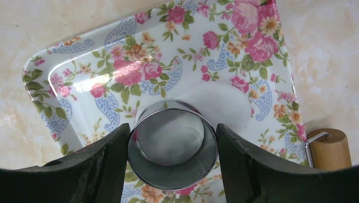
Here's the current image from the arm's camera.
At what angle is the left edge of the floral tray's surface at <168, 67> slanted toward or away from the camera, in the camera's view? Toward by 3 degrees.
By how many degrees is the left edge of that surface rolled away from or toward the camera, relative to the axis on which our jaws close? Toward by 6 degrees.
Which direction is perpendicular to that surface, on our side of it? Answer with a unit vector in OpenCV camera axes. (0.10, 0.19, -0.98)
